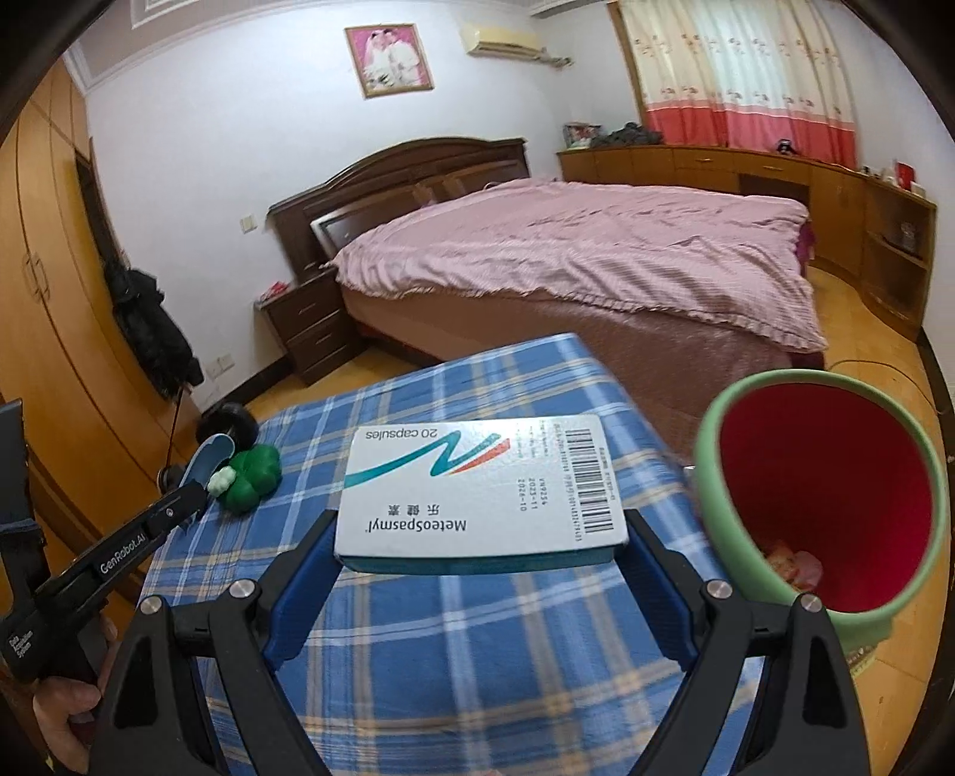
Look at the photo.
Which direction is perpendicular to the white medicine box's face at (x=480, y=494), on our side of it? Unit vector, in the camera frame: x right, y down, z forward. [-0.07, -0.69, -0.72]
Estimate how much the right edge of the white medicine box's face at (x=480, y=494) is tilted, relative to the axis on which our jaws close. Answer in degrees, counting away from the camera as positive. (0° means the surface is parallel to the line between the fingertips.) -4
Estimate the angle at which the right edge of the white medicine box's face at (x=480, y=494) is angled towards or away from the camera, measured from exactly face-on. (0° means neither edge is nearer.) 4 deg towards
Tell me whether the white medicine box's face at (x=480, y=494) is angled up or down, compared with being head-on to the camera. Up
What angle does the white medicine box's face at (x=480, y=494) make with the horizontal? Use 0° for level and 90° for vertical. 16 deg
